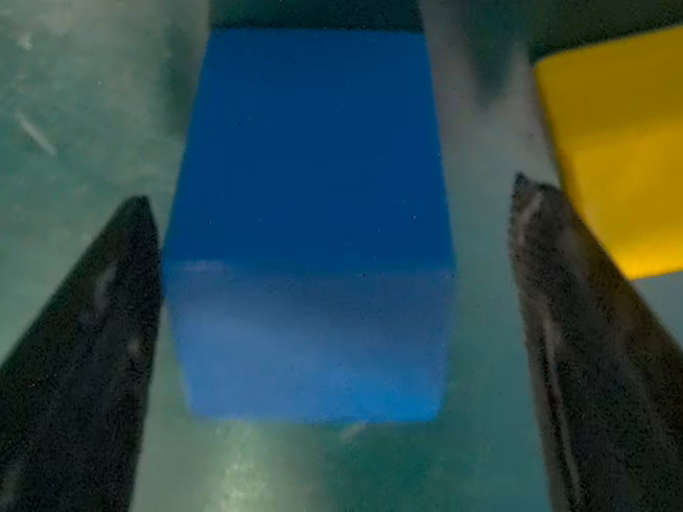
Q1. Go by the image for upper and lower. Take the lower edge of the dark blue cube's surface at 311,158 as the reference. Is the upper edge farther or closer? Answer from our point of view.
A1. farther

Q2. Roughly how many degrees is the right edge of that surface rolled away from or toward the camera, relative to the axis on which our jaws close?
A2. 0 degrees

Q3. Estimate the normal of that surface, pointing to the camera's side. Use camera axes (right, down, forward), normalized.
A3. x=0.02, y=-0.40, z=-0.91

